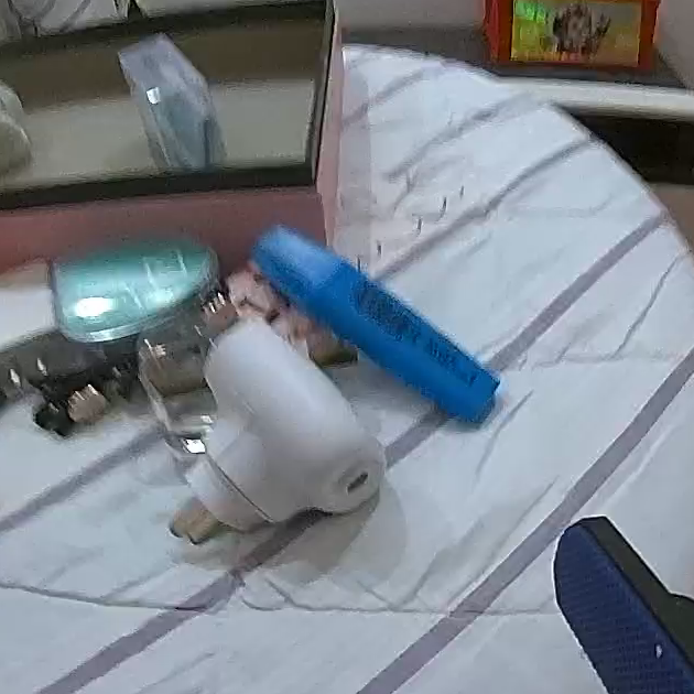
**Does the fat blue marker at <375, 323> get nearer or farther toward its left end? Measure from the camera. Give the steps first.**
Ends: left <259, 239>; right <490, 409>
Axis, right to left (right, down, forward): [-0.79, -0.59, 0.15]
Result: farther

